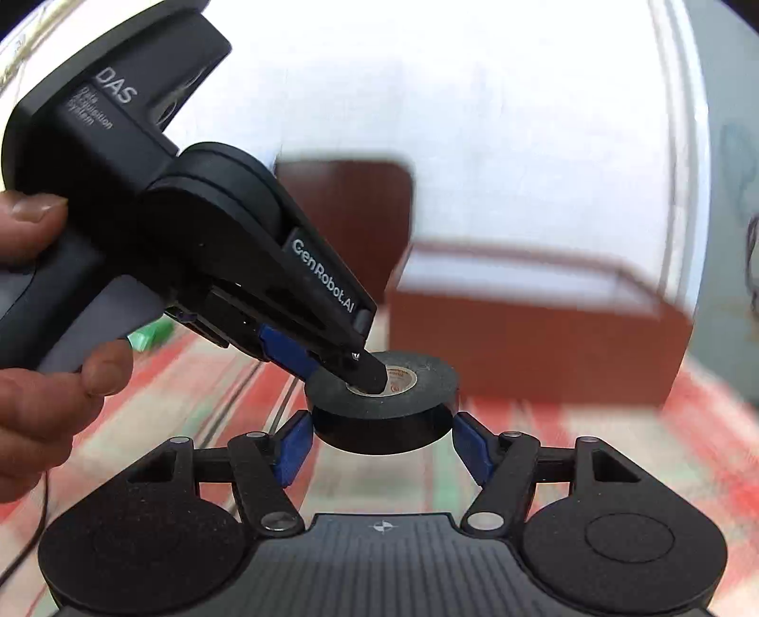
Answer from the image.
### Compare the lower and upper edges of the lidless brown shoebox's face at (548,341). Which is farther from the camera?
lower

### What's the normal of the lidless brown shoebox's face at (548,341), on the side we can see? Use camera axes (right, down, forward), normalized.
[-0.18, 0.41, -0.90]

